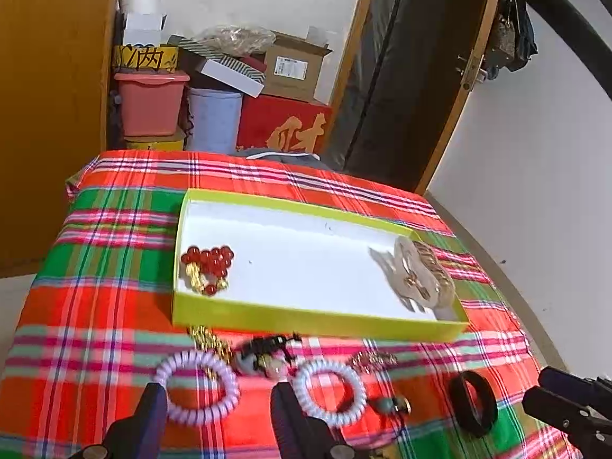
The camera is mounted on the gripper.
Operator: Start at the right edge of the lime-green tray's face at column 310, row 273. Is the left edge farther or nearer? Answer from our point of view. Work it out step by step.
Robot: Normal (right, down, forward): (0.33, -0.80, -0.51)
Result: nearer
